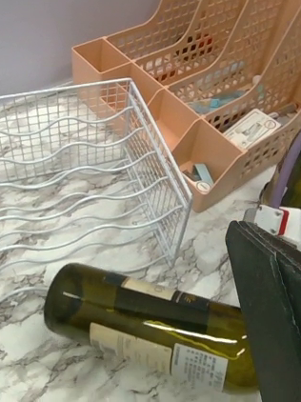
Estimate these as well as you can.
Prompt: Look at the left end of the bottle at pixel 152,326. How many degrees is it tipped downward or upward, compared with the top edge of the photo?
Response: Up by 21°

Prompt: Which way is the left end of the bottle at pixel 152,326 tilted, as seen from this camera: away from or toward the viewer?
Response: Away

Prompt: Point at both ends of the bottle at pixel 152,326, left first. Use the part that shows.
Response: 49,286 and 263,369

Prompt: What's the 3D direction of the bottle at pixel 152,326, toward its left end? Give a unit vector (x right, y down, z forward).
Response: [-0.93, -0.27, 0.25]

